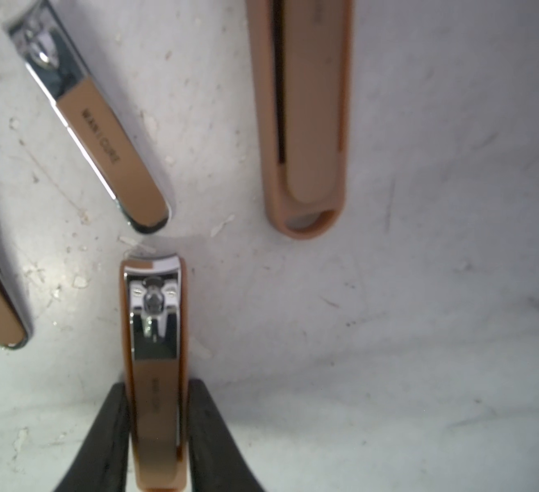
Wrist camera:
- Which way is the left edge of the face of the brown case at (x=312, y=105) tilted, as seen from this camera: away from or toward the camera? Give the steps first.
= Normal (right, down, forward): x=0.33, y=0.39, z=-0.86
Result: toward
